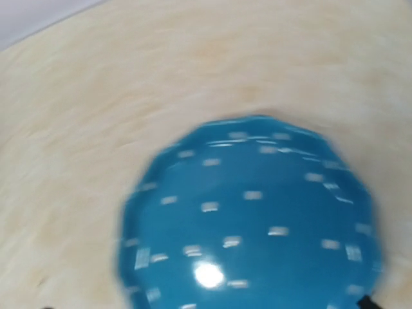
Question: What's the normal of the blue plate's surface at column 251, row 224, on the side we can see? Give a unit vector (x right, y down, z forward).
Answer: x=-0.33, y=-0.39, z=-0.86

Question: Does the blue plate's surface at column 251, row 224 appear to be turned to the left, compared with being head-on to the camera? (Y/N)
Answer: Y

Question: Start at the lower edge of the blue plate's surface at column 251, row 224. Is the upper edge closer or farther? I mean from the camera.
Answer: Farther

